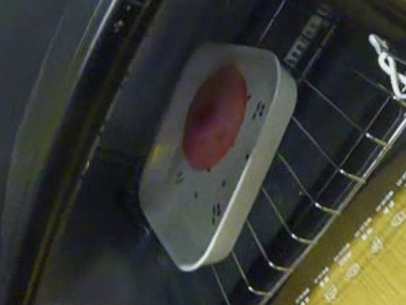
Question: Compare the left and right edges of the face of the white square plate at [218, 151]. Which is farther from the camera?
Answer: The left edge

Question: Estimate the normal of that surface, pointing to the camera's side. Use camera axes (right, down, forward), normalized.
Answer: [-0.86, -0.30, -0.42]

